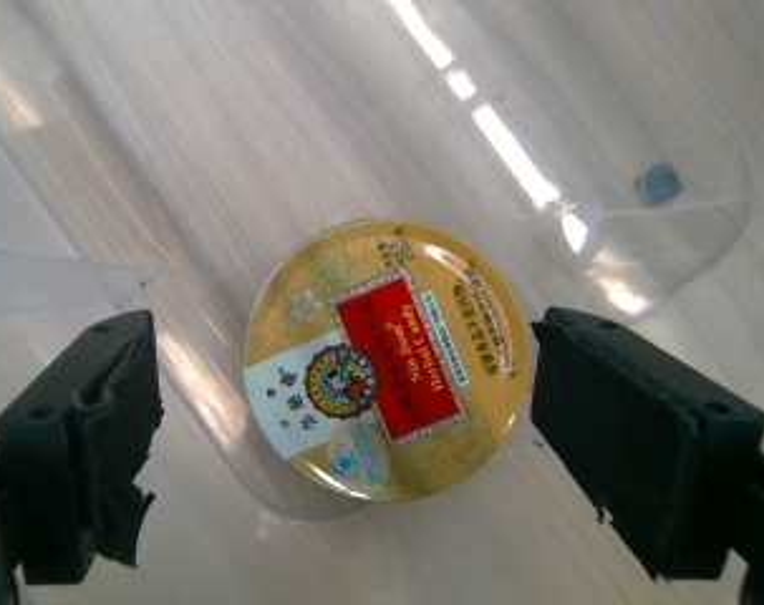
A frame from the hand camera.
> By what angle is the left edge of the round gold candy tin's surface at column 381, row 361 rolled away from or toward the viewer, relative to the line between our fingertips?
Away from the viewer by 4°
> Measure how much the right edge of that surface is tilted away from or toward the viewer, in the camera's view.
Away from the viewer by 5°
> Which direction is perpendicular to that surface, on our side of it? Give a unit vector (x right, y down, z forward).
(0.08, 0.01, -1.00)
